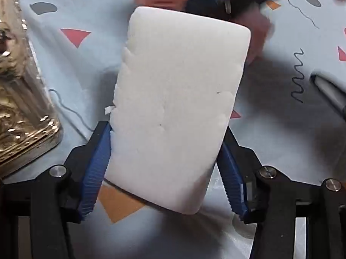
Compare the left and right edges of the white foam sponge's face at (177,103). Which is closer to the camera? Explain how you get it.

Normal (right, down, forward): x=-0.22, y=0.22, z=-0.95
Result: the right edge

